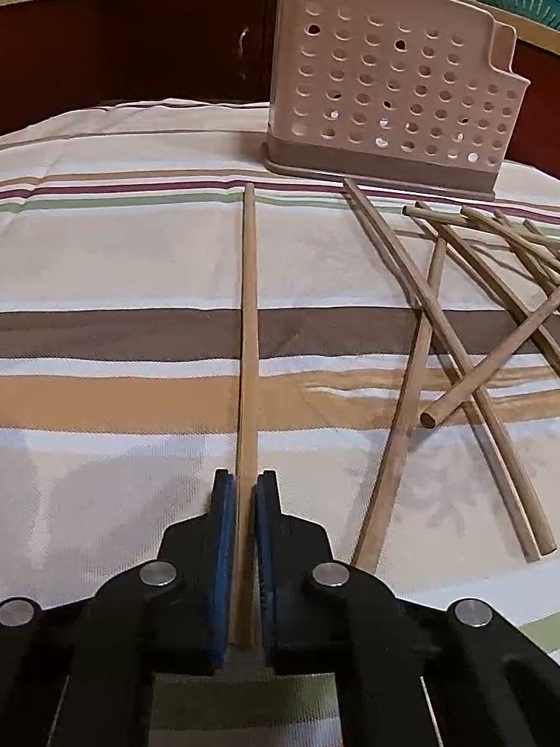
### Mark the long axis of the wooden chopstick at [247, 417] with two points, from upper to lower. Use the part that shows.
[251, 183] and [243, 649]

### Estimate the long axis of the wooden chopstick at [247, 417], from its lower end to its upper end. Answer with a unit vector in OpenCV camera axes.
[-0.04, -0.74, 0.67]

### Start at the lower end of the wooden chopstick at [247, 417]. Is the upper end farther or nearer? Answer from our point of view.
Farther.

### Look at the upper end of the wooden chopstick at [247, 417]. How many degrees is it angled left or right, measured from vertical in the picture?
Right by 1°.

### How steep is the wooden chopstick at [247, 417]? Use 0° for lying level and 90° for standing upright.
0°.

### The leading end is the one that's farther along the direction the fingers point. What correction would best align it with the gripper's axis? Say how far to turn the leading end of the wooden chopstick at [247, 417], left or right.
Turn it left by 1°.

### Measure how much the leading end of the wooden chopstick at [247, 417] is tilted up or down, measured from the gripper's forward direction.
Up by 32°.

